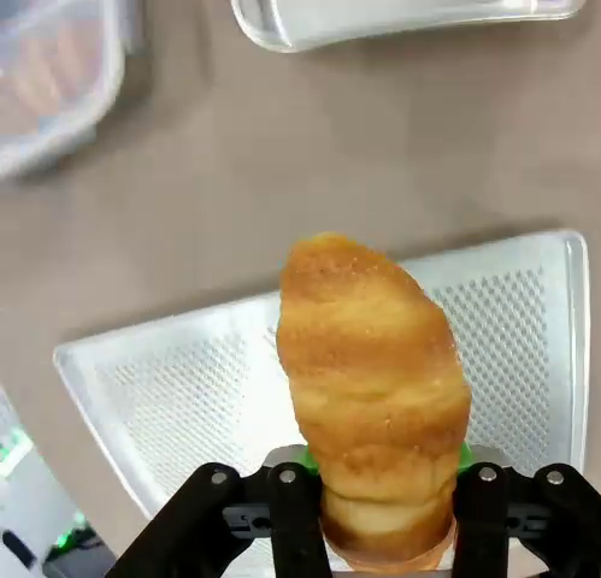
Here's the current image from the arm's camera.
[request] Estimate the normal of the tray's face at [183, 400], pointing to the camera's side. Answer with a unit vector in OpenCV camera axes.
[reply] (-0.12, 0.34, -0.93)
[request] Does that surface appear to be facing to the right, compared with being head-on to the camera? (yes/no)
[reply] No
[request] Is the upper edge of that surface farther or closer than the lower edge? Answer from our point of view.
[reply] Closer
